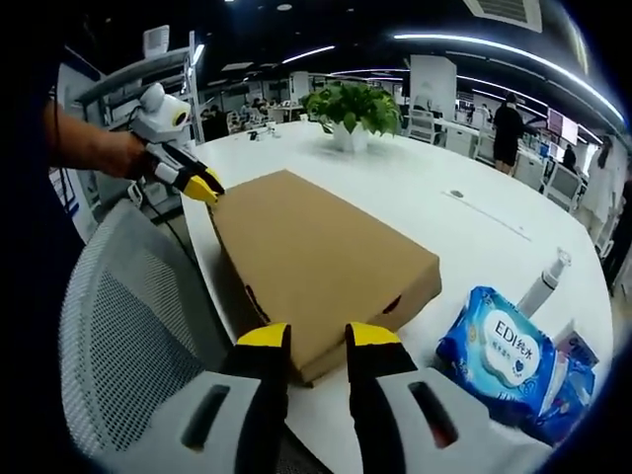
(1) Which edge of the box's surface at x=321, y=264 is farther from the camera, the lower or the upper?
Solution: The upper edge.
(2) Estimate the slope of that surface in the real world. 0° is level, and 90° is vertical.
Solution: 1°.
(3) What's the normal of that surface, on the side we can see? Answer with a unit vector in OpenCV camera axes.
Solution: x=-0.06, y=-0.77, z=-0.63
